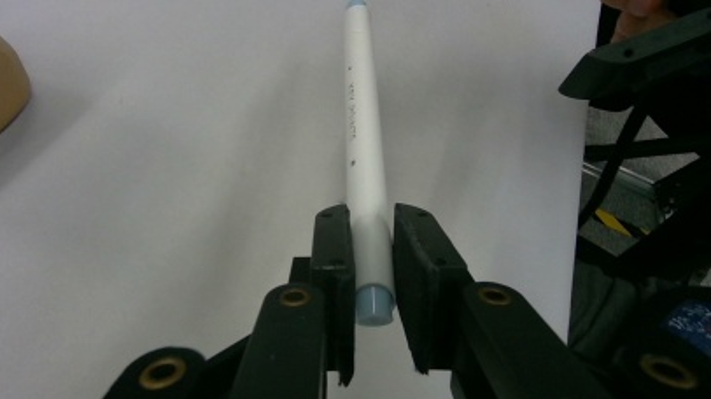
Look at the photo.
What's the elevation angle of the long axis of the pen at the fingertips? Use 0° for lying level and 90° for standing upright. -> 2 degrees.
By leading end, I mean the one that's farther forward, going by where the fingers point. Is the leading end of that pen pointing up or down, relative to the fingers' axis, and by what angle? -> 42 degrees up.
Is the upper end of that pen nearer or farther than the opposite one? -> Farther.
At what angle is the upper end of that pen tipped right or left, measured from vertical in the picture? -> 3 degrees left.
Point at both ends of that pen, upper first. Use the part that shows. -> (x=355, y=0) and (x=375, y=326)
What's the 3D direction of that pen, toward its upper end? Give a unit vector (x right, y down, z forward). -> [-0.03, -0.84, 0.53]
